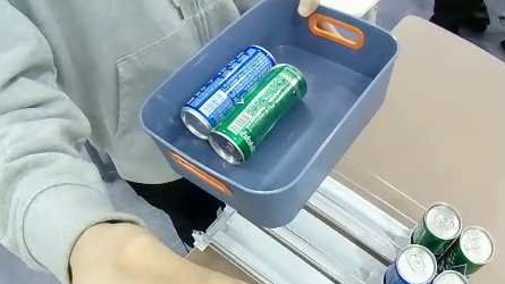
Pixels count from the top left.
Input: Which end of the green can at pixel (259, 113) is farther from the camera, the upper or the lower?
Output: upper
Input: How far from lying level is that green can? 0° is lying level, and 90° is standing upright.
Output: 1°
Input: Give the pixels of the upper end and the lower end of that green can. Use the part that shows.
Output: (299, 70) and (220, 156)
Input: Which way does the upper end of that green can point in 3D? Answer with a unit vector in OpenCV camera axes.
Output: x=0.58, y=-0.68, z=0.46
